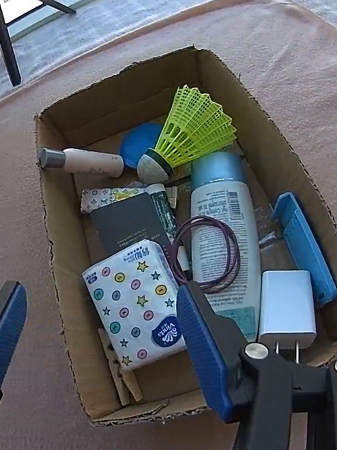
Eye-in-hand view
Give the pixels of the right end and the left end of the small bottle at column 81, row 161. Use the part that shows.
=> column 124, row 166 and column 38, row 157
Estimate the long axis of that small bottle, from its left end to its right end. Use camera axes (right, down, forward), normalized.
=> (0.76, 0.00, 0.65)
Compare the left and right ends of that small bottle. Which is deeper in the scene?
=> The right end.
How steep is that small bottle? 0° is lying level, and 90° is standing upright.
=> 46°.
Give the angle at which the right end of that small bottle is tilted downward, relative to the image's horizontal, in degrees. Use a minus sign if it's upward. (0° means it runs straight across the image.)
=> 6
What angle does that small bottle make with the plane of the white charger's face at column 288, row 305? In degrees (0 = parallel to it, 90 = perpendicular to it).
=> 35°.
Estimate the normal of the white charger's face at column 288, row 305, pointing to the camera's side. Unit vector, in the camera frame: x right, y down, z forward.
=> (-0.16, -0.72, -0.68)
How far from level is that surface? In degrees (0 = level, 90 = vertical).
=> 23°.
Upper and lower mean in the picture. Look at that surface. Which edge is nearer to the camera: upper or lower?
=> The lower edge.
